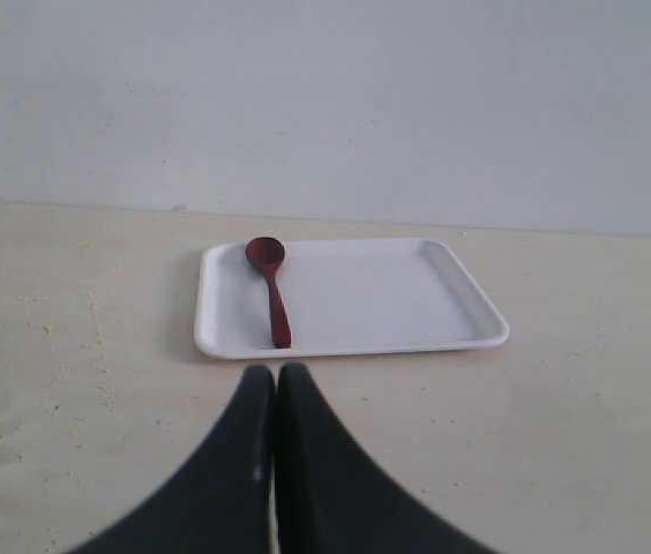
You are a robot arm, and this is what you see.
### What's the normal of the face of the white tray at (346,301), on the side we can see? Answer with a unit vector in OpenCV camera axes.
[0.05, -0.86, -0.51]

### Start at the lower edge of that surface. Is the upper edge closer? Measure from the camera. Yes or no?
no

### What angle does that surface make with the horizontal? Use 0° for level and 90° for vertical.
0°

